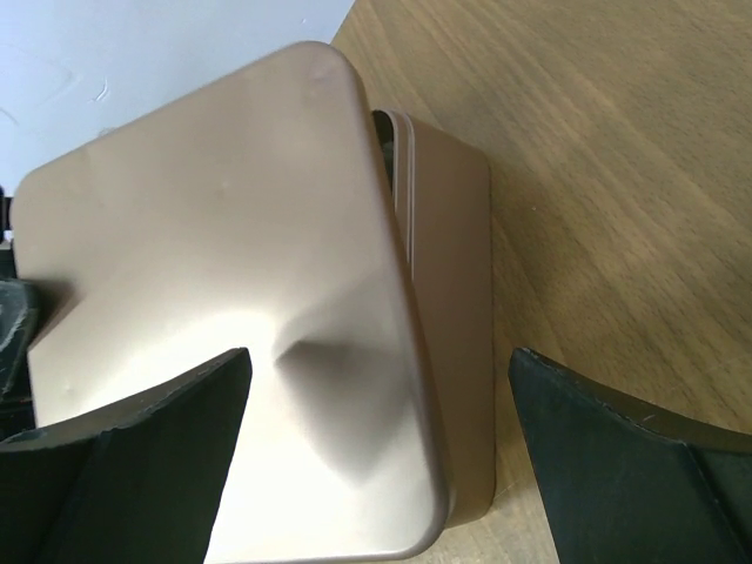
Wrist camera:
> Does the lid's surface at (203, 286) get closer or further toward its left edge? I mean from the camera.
further
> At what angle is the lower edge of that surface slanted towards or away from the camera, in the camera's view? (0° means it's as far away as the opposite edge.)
towards by 4°
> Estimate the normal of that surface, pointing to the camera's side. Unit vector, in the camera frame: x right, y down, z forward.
[-0.36, -0.06, -0.93]
